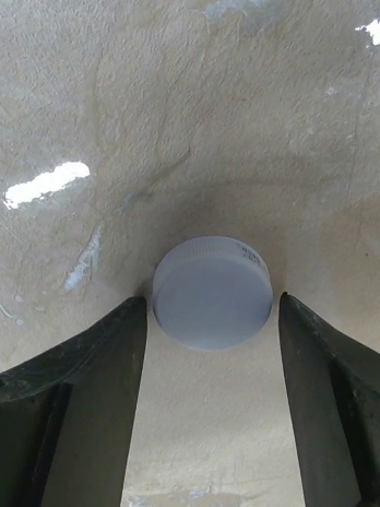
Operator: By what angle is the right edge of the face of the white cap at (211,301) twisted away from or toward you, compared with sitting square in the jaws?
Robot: 4 deg away from me
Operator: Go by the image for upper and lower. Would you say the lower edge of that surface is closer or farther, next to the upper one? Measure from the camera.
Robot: farther
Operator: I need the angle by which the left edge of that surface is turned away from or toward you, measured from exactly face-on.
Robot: 4 deg toward me
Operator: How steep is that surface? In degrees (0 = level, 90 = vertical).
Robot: 3 deg
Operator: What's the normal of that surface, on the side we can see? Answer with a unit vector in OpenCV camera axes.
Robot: (0.01, 0.45, -0.89)
